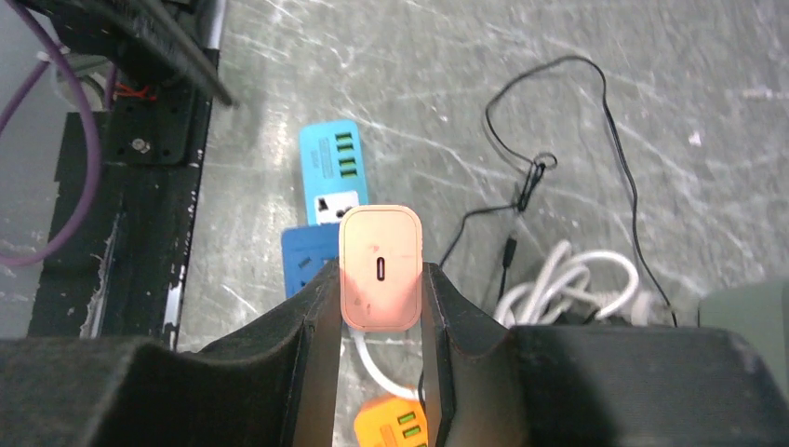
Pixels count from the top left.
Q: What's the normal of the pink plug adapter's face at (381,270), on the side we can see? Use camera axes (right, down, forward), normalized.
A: x=-0.01, y=0.06, z=-1.00
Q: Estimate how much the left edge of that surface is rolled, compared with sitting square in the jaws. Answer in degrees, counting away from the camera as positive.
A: -1
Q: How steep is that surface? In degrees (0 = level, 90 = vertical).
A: 16°
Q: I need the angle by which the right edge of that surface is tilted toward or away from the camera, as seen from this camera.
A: 3° toward the camera
